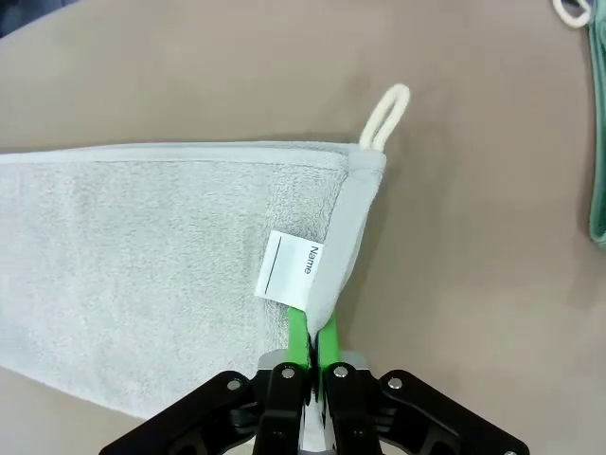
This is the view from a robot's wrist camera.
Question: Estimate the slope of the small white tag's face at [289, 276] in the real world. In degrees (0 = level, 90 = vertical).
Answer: 32°.

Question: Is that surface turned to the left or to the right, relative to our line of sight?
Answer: To the left.

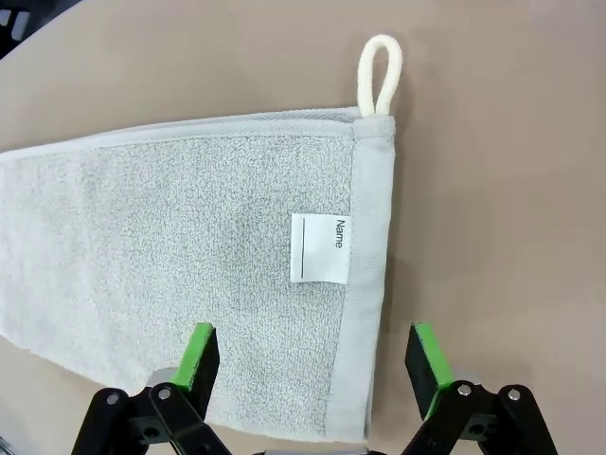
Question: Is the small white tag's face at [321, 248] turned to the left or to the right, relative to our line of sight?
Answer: To the left.

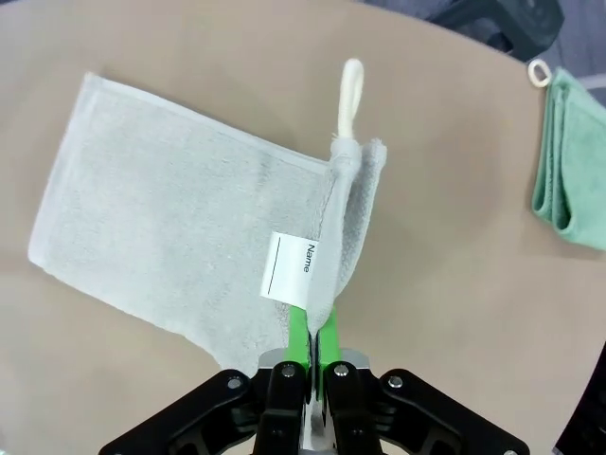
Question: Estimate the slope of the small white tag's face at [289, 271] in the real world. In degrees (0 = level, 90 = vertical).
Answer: 35°.

